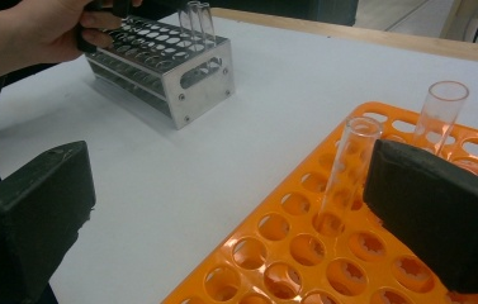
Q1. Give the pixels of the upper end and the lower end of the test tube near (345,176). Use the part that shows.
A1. (367,116) and (323,234)

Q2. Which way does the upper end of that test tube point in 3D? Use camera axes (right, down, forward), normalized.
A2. x=0.00, y=-0.74, z=-0.67

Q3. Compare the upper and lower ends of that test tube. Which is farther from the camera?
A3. the lower end

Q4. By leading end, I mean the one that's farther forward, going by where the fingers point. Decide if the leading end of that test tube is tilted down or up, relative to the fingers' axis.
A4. down

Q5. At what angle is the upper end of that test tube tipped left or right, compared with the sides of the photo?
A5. 20 deg right

